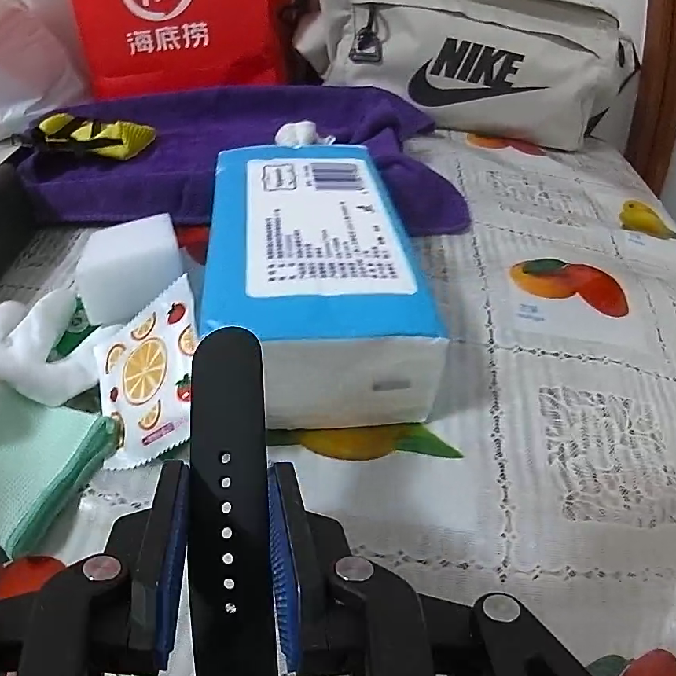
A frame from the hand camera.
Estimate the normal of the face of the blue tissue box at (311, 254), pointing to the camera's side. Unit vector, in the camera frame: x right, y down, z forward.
(0.07, -0.68, -0.73)
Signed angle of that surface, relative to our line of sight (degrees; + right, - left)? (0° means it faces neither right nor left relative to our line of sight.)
2
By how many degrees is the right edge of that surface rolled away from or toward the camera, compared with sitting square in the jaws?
6 deg toward the camera
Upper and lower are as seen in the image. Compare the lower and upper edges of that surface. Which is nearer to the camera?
the lower edge
